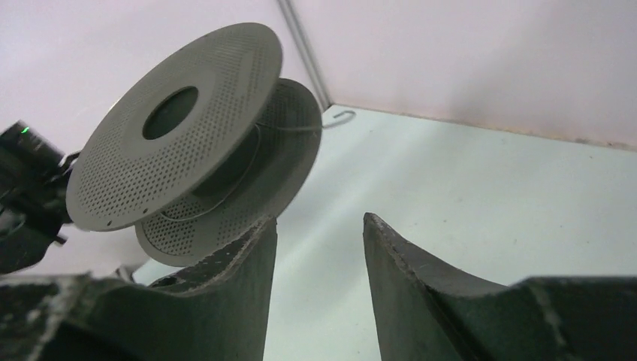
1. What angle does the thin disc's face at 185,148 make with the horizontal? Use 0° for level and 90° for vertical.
16 degrees
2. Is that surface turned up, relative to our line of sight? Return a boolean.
true
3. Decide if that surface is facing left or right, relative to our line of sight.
left
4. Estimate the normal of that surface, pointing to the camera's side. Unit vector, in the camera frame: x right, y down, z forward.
[-0.44, -0.51, -0.74]
